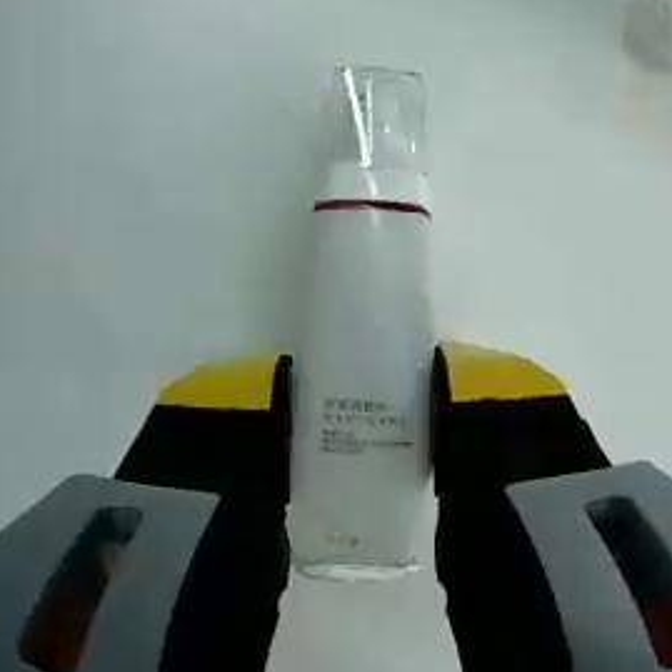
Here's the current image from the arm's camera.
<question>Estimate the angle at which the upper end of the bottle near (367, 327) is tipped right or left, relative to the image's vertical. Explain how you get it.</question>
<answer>Ends: upper (383, 69); lower (346, 579)
Result: 4 degrees right.</answer>
